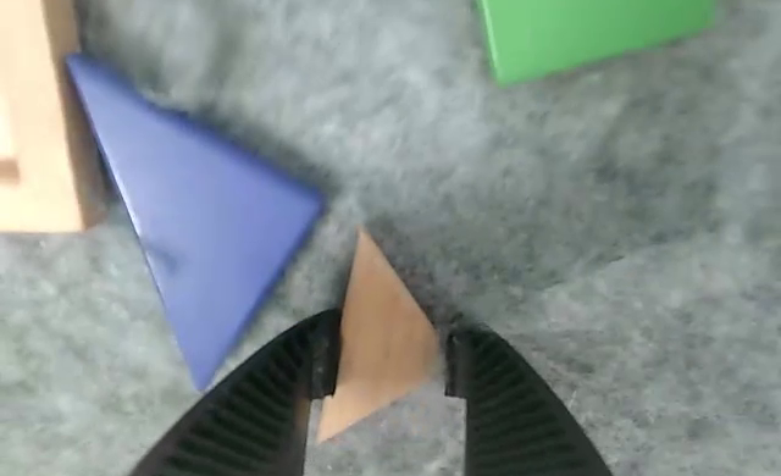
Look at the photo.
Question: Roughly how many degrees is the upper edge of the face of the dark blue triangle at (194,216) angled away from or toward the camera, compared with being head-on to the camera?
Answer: toward the camera by 20°

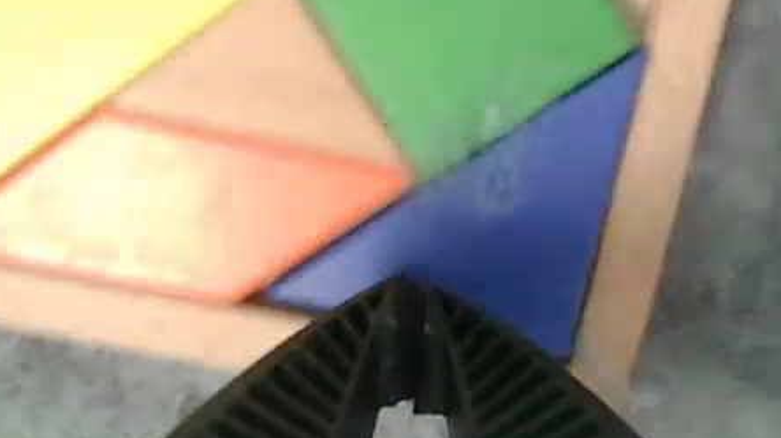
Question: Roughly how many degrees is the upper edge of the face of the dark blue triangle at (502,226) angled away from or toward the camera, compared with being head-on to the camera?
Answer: toward the camera by 16°

